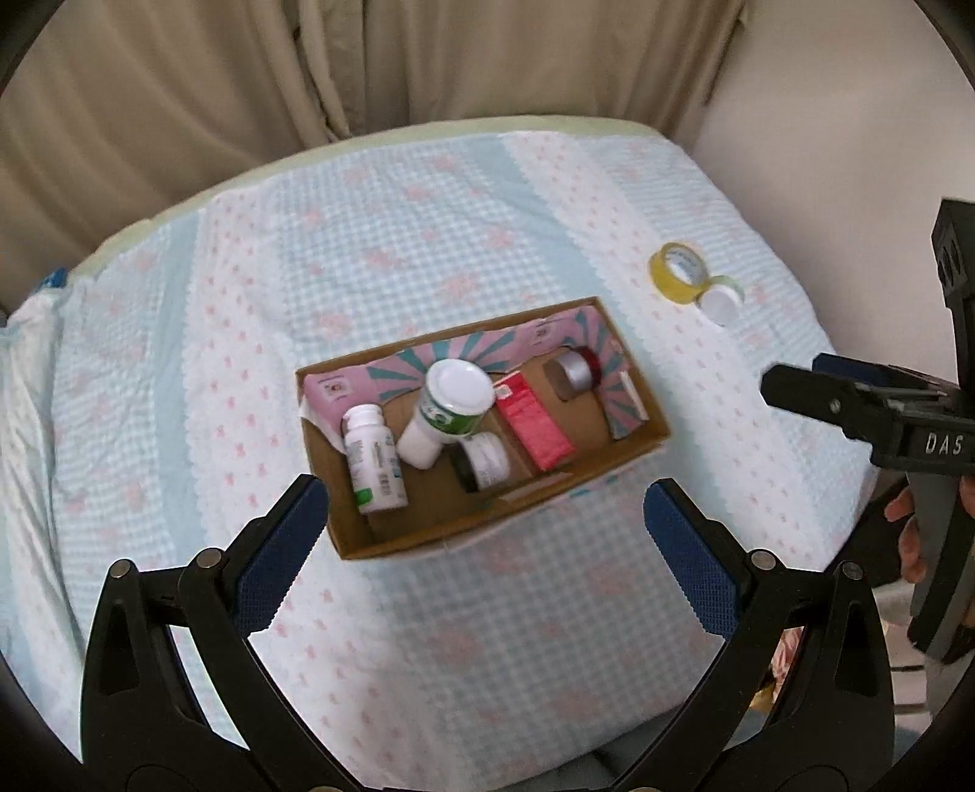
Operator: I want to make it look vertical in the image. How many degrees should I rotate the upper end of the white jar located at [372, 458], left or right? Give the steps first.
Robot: Ends: upper [361, 405]; lower [385, 511]
Result: turn it right by 13 degrees
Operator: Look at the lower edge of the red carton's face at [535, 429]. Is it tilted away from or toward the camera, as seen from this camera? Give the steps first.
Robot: Normal (right, down, forward): (0.04, -0.30, -0.95)
Result: toward the camera
